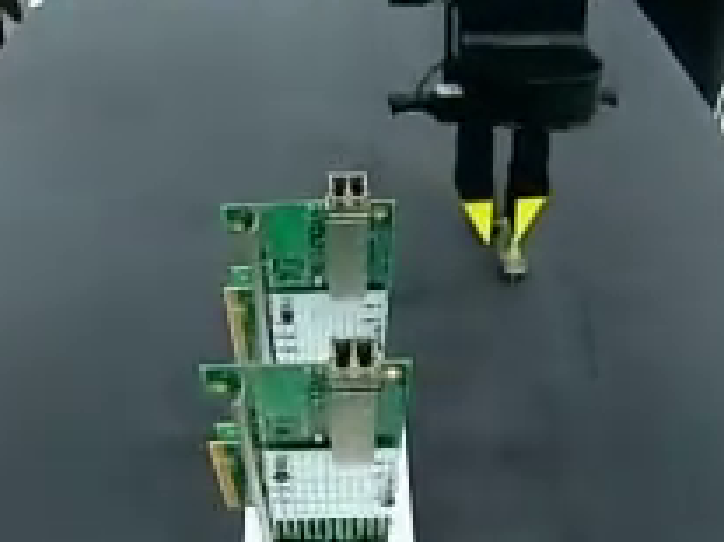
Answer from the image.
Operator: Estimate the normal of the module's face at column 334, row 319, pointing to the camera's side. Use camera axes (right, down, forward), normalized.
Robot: (0.01, 0.67, -0.74)
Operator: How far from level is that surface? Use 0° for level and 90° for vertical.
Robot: 87°
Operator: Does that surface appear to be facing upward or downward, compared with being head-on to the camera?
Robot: Downward
